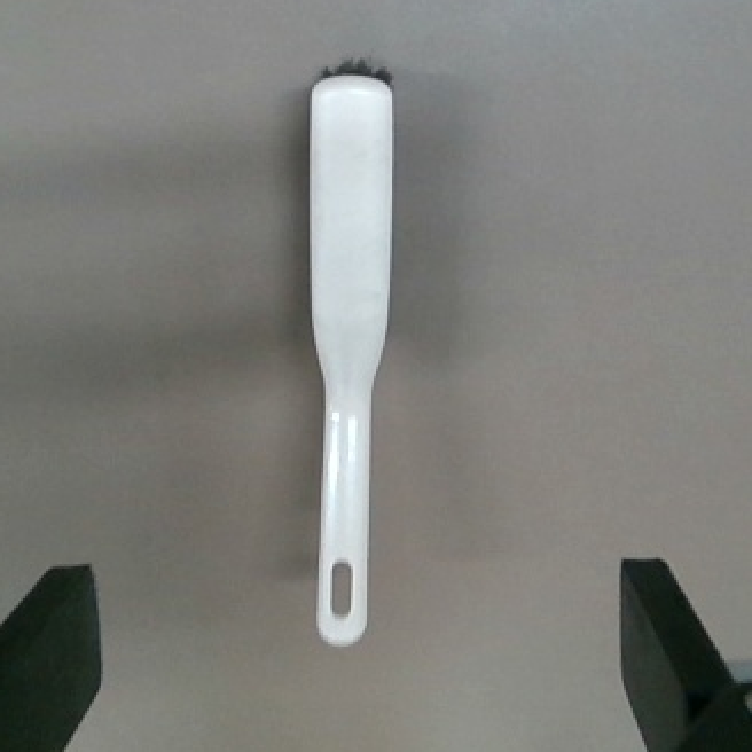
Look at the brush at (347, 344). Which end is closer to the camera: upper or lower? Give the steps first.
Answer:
Ends: lower (342, 645); upper (353, 60)
Axis, upper to lower (right, down, forward): (-0.02, 0.93, 0.37)
Result: The upper end.
